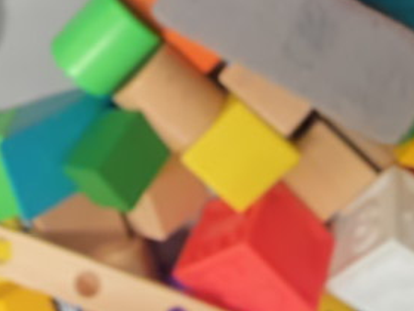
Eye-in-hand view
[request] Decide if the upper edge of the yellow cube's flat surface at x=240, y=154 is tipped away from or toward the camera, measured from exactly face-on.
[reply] toward the camera
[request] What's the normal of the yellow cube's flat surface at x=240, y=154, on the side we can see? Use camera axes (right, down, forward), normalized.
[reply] [-0.03, 0.40, -0.91]
